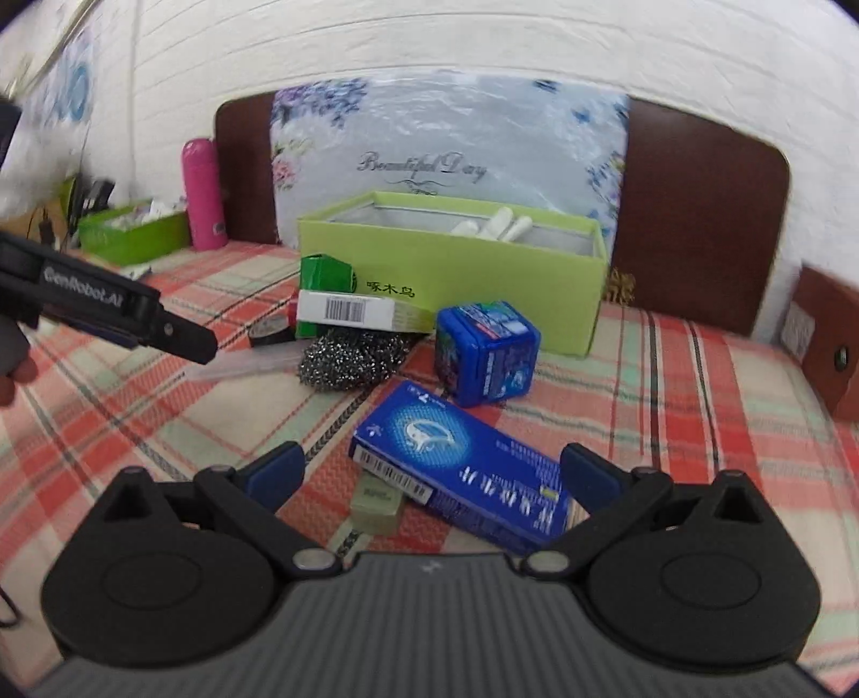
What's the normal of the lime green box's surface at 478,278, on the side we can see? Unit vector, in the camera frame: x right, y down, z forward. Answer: x=-0.34, y=0.52, z=-0.78
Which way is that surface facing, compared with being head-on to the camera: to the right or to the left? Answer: Left.
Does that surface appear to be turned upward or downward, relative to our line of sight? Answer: Down.
